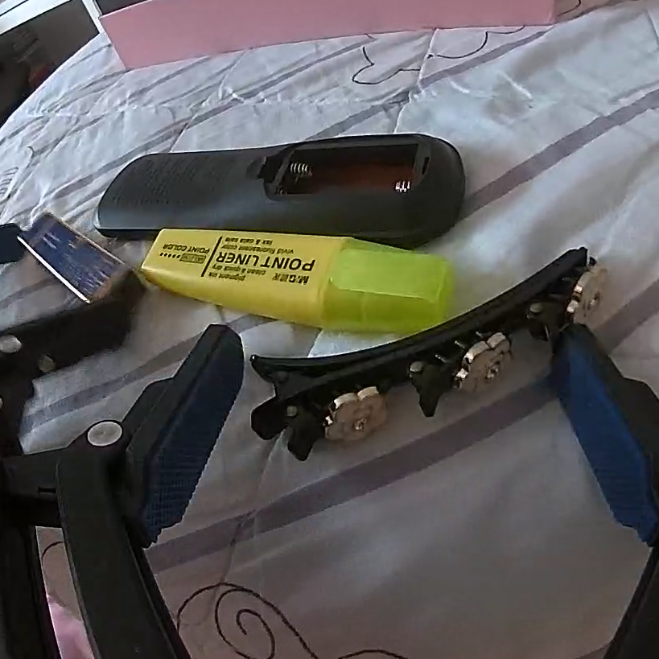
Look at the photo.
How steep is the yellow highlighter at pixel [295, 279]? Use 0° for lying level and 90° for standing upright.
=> 1°
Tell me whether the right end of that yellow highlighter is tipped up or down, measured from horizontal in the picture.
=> down
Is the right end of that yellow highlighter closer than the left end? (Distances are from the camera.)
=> yes
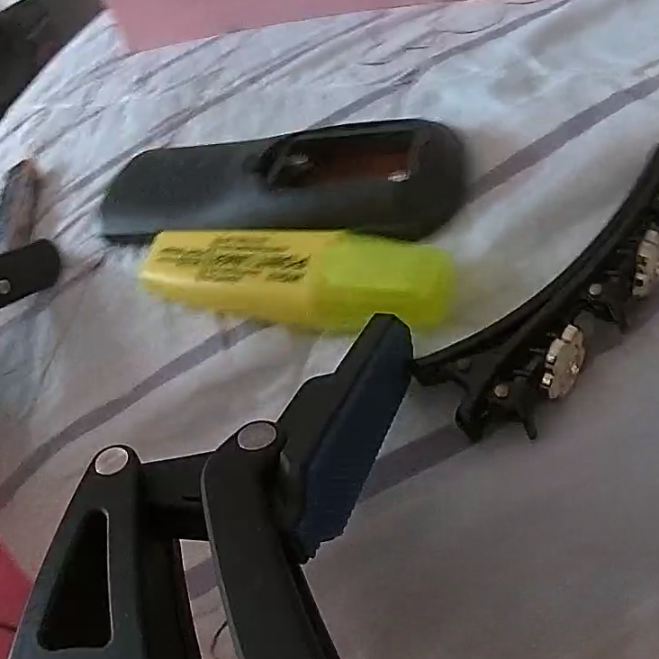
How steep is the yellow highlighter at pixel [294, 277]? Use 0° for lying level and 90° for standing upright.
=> 1°
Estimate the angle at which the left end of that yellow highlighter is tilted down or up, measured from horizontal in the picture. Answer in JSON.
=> {"direction": "up", "degrees": 2}
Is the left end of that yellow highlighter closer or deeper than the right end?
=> deeper
